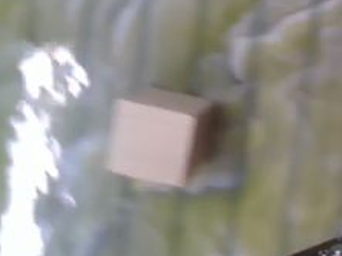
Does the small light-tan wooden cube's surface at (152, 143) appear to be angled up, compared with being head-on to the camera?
No.
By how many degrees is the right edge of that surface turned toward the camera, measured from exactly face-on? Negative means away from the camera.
20
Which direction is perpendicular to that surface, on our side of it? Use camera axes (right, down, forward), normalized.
x=-0.32, y=0.23, z=-0.92
